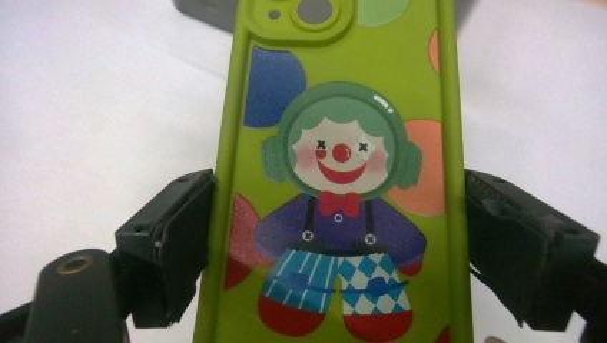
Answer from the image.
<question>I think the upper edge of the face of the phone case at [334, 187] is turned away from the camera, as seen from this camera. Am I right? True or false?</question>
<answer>true</answer>
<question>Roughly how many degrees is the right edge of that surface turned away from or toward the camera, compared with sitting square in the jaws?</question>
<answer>5° toward</answer>
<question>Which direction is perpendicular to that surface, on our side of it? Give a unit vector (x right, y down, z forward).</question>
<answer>[-0.08, -0.24, -0.97]</answer>
